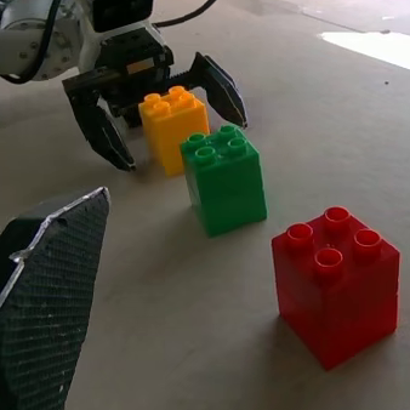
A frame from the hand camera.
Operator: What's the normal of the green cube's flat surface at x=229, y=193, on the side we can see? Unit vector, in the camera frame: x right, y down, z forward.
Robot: [0.25, 0.49, -0.84]
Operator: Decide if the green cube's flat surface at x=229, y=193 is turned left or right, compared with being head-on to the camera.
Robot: Right
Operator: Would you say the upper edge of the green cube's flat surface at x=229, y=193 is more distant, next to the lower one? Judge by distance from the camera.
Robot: No
